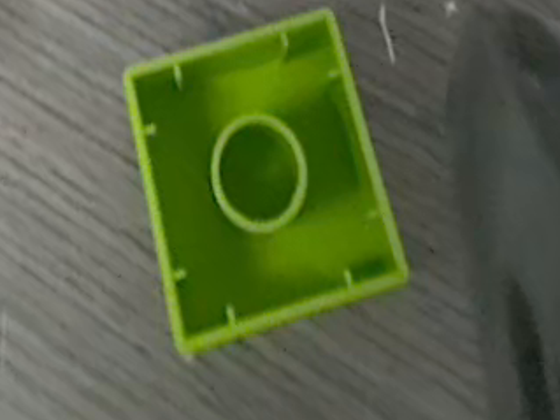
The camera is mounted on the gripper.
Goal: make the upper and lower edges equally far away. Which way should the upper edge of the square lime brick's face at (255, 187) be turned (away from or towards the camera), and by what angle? turn it towards the camera by 6°
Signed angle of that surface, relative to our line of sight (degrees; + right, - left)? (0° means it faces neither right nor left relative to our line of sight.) -1
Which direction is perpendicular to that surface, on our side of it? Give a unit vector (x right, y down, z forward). (0.00, -0.09, -1.00)
